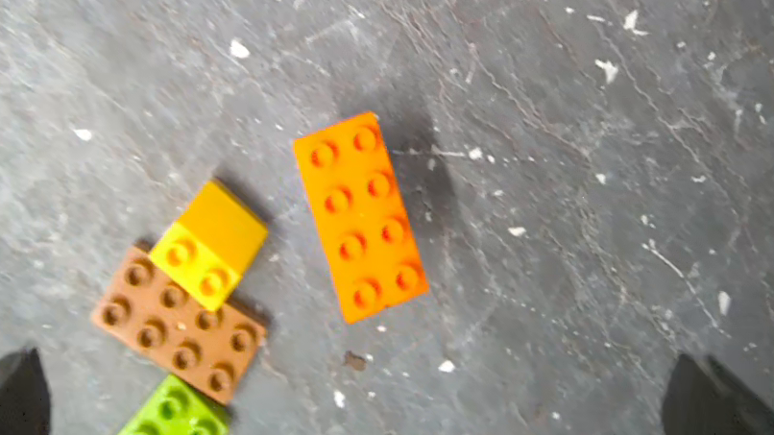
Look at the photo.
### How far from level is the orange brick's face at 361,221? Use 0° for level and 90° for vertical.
2 degrees

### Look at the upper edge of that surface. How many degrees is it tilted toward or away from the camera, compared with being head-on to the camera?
11 degrees toward

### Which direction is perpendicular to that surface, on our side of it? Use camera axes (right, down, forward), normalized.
x=0.11, y=0.18, z=-0.98

